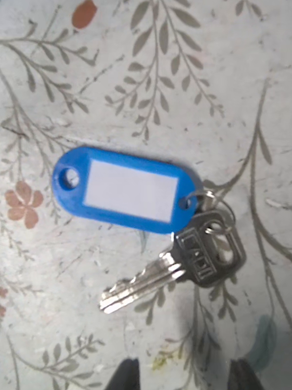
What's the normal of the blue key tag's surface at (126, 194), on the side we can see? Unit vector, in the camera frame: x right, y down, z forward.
x=-0.14, y=0.08, z=-0.99
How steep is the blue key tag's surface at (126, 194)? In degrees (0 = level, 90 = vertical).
4 deg
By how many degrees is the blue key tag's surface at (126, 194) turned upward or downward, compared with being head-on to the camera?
downward by 5 deg
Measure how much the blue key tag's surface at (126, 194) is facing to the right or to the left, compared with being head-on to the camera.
to the left by 12 deg
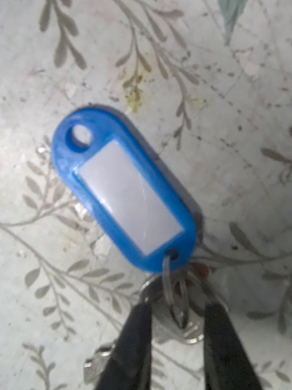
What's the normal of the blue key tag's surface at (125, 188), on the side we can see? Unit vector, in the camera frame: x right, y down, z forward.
x=-0.13, y=0.41, z=-0.90
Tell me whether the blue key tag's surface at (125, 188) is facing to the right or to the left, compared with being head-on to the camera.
to the left
